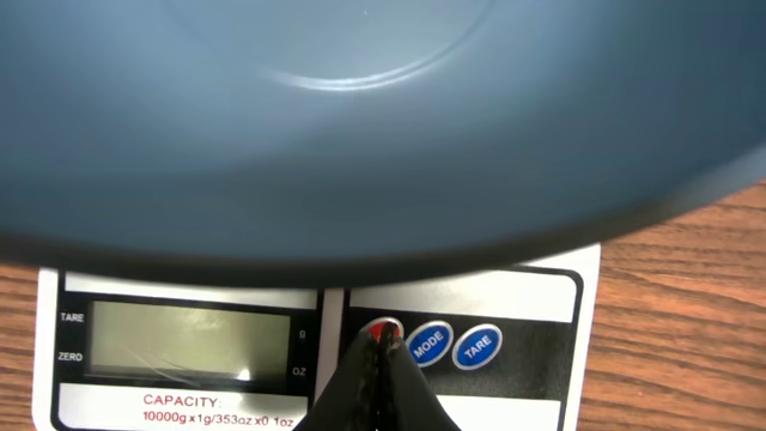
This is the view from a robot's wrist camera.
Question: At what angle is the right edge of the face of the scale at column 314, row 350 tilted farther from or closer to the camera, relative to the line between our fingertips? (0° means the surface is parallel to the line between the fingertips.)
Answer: Farther by 5°.

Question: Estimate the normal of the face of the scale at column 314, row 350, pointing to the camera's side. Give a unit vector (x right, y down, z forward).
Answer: [0.08, 0.05, -1.00]

